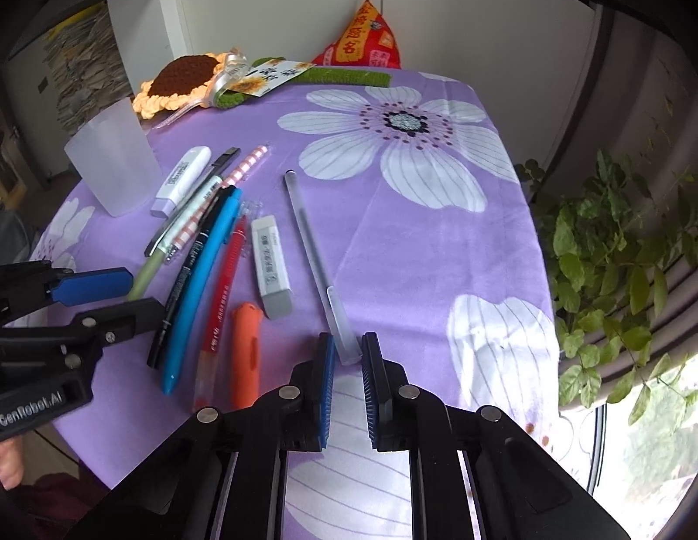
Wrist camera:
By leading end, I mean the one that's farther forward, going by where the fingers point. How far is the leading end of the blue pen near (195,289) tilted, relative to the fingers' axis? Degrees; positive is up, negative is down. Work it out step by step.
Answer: Ends: upper (239,190); lower (165,394)
Axis, lower to upper (right, down, forward): x=0.13, y=-0.86, z=0.49
Fingers: x=-0.01, y=-0.25, z=0.97
Result: 46
